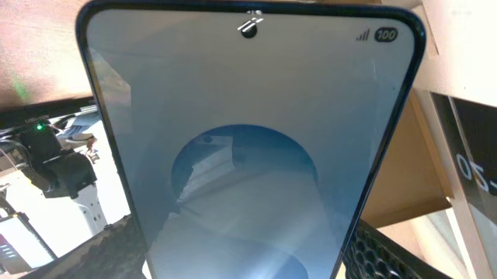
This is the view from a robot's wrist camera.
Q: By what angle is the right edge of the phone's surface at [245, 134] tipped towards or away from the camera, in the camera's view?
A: 2 deg towards the camera
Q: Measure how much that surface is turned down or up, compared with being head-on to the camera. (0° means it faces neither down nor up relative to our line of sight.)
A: 28 deg down
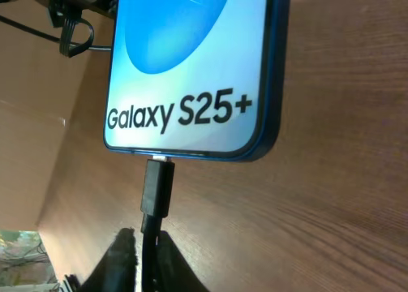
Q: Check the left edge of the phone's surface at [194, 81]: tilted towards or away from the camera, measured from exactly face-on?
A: Away from the camera
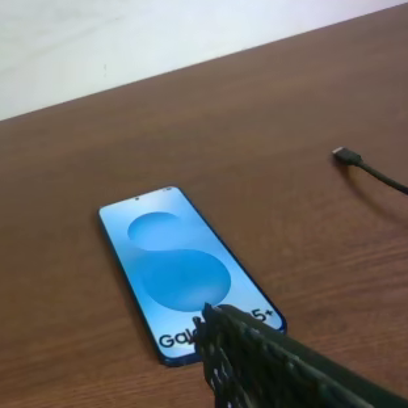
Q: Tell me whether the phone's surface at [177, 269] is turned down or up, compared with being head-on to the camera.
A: Up
